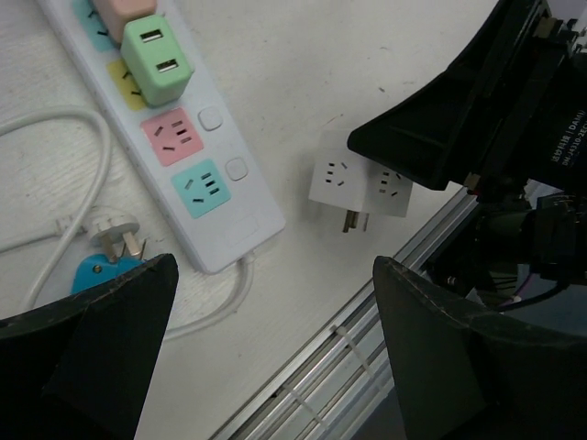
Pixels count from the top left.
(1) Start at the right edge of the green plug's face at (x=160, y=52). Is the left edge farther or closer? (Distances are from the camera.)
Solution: closer
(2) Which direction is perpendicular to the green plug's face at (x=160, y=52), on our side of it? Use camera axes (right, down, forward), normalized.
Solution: (0.47, 0.01, -0.88)
